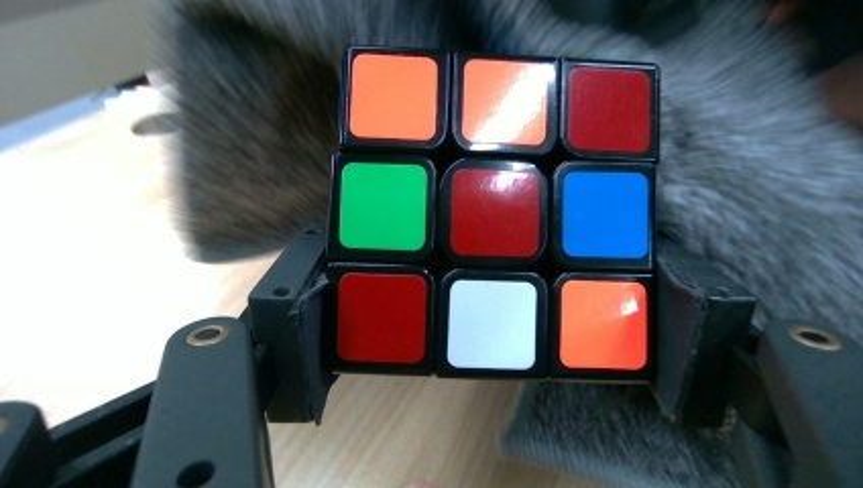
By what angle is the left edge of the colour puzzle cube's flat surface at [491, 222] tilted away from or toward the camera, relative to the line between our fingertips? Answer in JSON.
{"direction": "none", "degrees": 0}
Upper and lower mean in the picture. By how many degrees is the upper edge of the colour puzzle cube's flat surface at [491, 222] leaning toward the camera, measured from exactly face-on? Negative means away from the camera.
-4
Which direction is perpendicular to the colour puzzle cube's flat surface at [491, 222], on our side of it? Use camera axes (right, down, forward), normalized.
(0.00, -0.02, -1.00)
